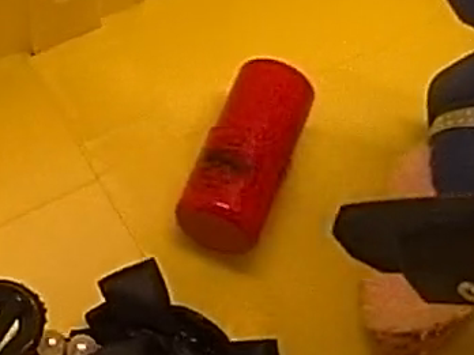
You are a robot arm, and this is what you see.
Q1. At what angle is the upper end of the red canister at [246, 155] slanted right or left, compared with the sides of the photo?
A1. Right by 21°

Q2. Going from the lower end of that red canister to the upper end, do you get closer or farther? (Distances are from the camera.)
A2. Farther

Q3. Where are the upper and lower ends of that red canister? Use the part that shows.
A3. [281, 61] and [210, 249]

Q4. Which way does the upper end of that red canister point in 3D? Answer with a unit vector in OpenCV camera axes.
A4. (0.32, -0.83, 0.45)

